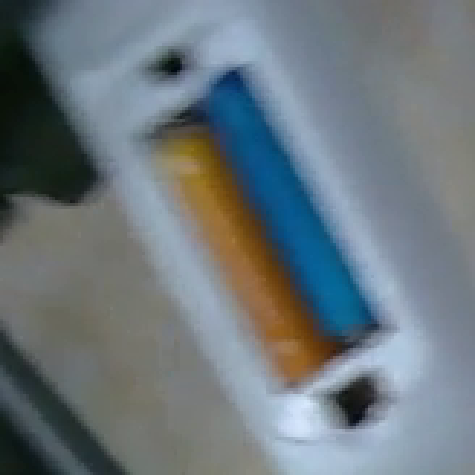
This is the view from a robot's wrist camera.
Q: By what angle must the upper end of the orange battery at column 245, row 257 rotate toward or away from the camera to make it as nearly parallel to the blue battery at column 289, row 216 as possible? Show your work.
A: Ends: upper column 175, row 126; lower column 309, row 377
Axis, lower to upper (right, down, forward): [-0.42, -0.85, 0.32]
Other ends: upper column 213, row 81; lower column 359, row 339
Other axis, lower to upper: [-0.45, -0.84, 0.32]
Result: 0 degrees
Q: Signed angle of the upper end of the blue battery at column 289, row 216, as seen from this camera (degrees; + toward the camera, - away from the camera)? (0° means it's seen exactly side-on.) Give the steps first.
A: Ends: upper column 213, row 81; lower column 359, row 339
Axis, lower to upper (right, down, forward): [-0.45, -0.84, 0.32]
Result: -19
